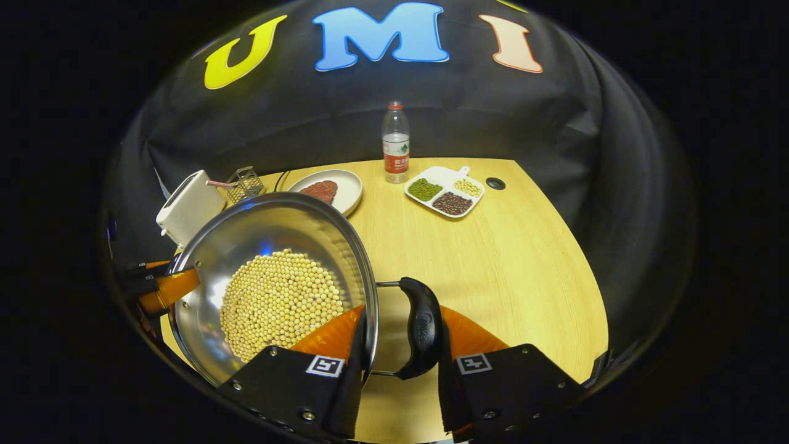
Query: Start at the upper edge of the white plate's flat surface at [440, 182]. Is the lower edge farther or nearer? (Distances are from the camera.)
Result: Nearer.
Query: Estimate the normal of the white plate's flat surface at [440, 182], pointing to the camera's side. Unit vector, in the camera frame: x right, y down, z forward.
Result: (-0.11, -0.63, -0.77)
